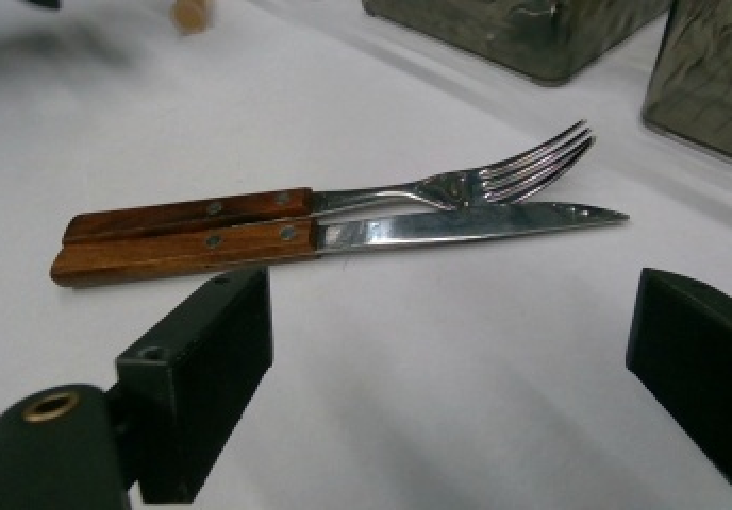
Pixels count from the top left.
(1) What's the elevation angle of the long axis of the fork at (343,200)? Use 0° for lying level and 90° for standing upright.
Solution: 3 degrees.
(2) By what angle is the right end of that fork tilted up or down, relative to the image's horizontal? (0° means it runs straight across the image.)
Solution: 6 degrees up.
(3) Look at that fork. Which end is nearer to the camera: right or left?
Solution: The right end.
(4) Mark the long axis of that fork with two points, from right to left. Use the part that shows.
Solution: (595,174) and (60,230)
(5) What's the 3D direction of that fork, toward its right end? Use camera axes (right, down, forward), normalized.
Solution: [0.99, -0.10, -0.09]
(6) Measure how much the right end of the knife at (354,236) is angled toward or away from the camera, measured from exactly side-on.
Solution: 8 degrees toward the camera.
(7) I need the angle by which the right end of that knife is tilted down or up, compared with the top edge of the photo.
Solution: 6 degrees up.
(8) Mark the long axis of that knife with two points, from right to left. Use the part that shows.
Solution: (626,208) and (50,268)
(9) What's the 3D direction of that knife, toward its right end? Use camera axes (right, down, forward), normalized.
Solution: [0.99, -0.10, -0.09]
